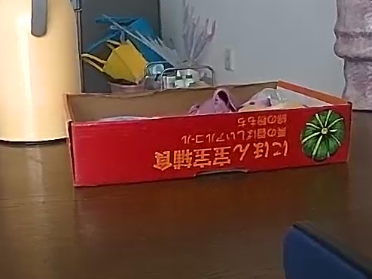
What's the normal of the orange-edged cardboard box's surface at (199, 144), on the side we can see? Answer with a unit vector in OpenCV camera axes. [0.24, 0.26, -0.94]
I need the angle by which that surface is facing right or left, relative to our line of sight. 16° right
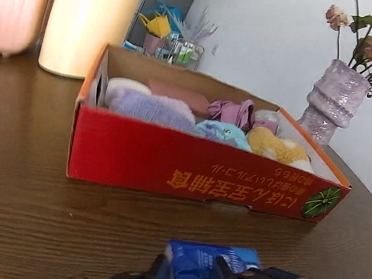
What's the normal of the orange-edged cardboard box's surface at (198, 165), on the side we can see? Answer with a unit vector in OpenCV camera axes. [0.16, 0.58, -0.80]
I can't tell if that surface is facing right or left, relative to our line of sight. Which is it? right
